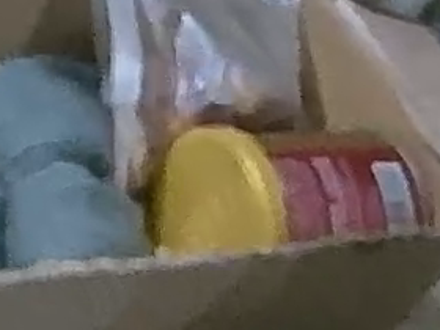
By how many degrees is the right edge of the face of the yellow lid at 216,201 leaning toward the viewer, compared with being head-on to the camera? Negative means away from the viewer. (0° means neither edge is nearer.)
50
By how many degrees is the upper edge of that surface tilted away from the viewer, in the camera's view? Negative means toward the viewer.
-4
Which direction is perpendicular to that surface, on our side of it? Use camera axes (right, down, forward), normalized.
[-0.76, 0.03, -0.65]
